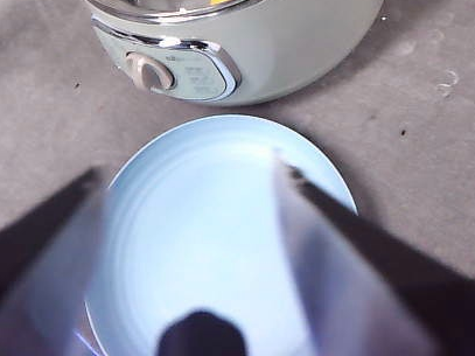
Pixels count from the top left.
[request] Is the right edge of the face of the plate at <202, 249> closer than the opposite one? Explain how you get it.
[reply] Normal (right, down, forward): (-0.26, -0.33, -0.91)
Result: yes
